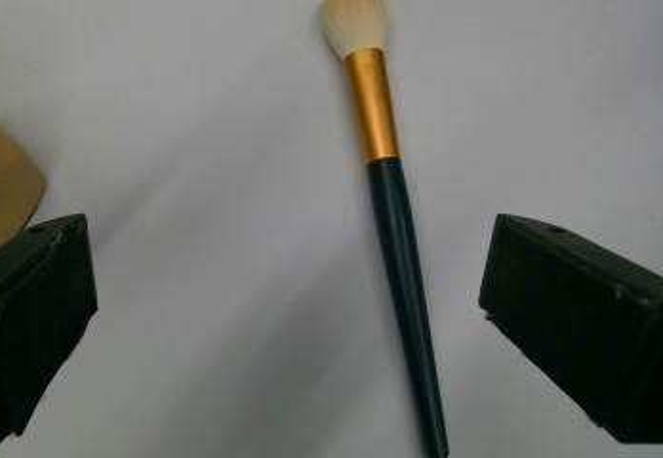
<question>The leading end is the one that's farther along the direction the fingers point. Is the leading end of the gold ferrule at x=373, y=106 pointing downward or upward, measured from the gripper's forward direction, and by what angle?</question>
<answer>59° upward</answer>
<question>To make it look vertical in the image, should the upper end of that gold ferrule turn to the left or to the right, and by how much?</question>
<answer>Turn it 11° to the right</answer>
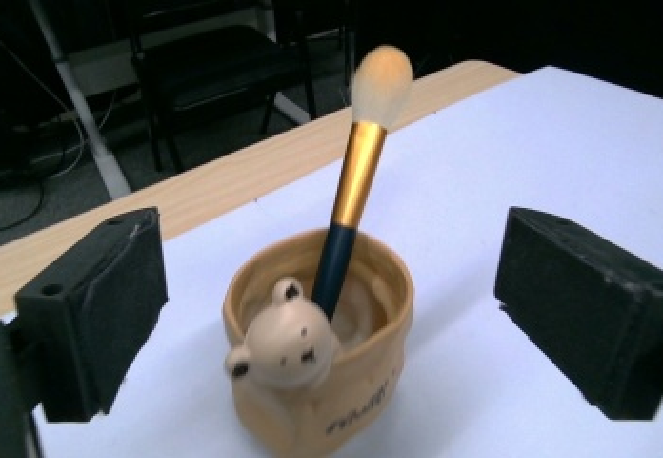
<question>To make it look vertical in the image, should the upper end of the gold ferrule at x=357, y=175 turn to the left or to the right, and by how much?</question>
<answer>Turn it 14° to the left</answer>
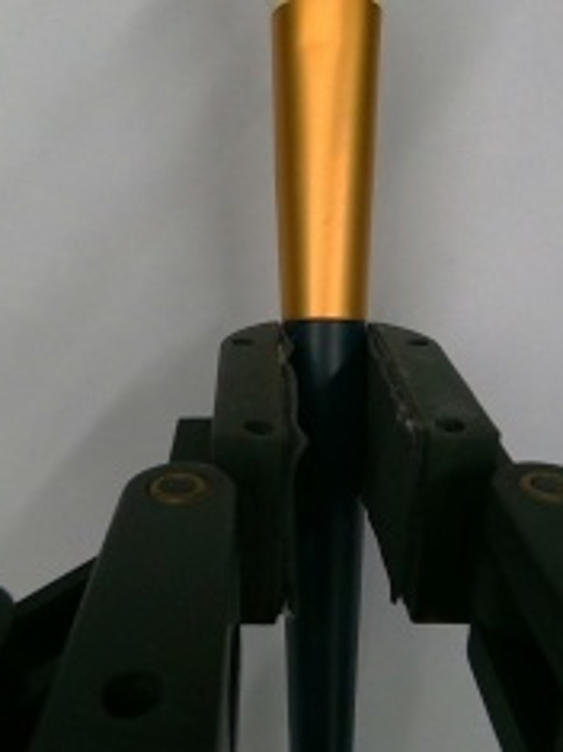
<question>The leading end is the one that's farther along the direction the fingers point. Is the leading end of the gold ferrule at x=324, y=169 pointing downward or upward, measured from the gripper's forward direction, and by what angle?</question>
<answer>75° upward</answer>
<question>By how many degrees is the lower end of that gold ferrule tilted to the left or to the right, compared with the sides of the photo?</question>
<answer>1° to the left</answer>
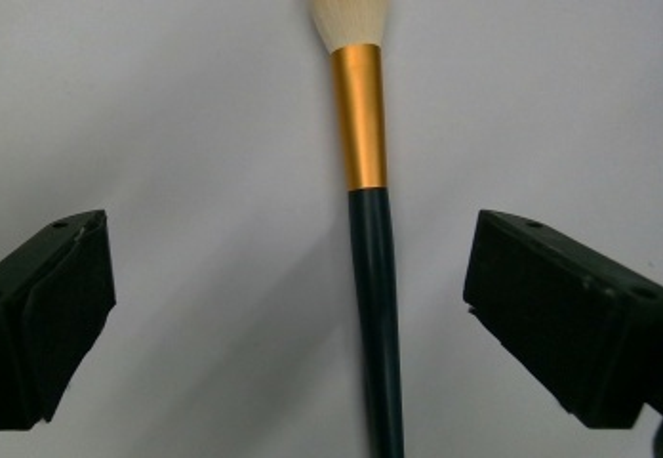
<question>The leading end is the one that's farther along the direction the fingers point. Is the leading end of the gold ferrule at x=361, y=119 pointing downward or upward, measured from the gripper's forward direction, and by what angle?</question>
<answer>69° upward</answer>
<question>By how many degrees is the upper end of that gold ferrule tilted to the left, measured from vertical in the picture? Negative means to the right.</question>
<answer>6</answer>
